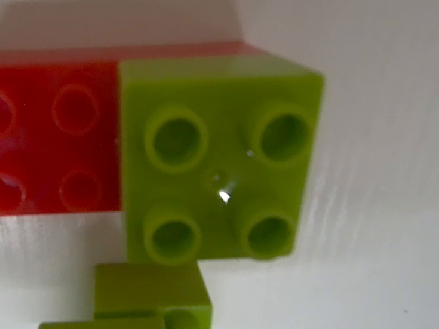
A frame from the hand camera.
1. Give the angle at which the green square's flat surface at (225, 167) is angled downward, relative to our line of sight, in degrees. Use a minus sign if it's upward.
19
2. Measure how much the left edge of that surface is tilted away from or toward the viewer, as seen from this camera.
toward by 17°
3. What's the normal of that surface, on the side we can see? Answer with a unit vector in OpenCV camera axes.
x=0.27, y=0.31, z=-0.91
